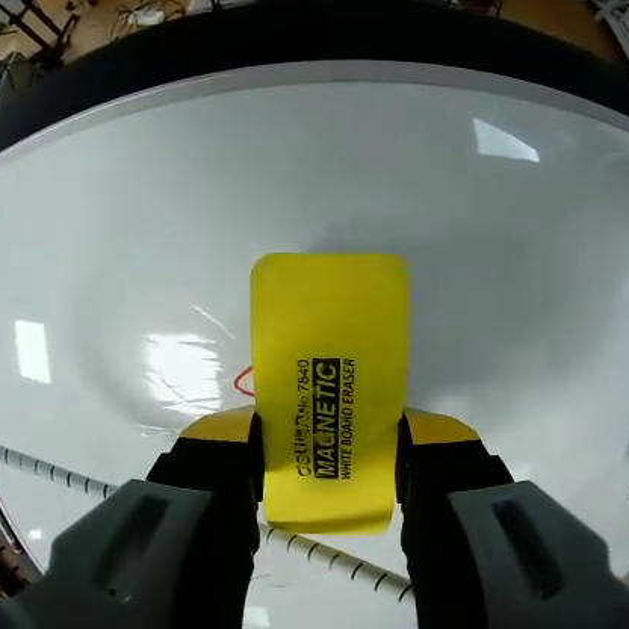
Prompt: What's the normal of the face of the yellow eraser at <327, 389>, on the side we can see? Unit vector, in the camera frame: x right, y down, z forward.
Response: [-0.04, 0.07, -1.00]

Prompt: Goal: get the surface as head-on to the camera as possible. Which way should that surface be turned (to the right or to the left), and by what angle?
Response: 0°

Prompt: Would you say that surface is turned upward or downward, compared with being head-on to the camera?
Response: downward

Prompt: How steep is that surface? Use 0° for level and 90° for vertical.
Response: 1°

